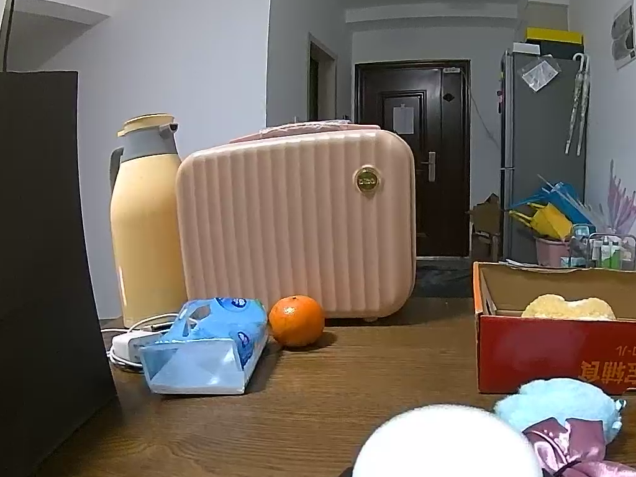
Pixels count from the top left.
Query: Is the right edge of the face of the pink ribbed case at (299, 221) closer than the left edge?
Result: yes
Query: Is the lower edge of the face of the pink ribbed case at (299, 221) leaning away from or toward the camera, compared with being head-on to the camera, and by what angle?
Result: 6° away
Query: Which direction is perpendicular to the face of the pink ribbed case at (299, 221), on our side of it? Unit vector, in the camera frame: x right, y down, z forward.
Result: x=-0.24, y=0.14, z=-0.96
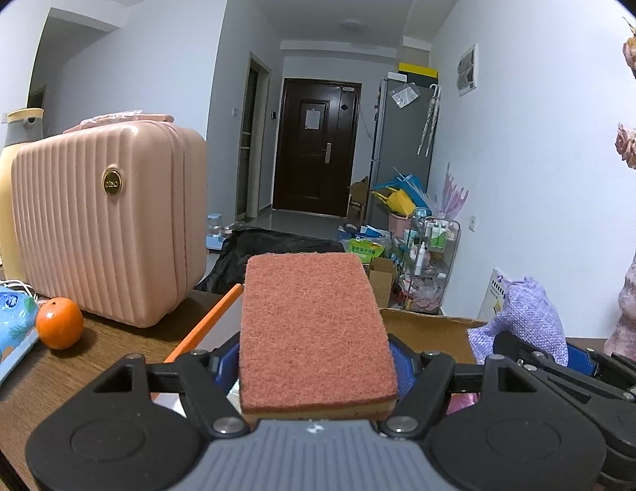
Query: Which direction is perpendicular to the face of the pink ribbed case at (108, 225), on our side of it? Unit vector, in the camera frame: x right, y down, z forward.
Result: x=-0.07, y=0.29, z=-0.95
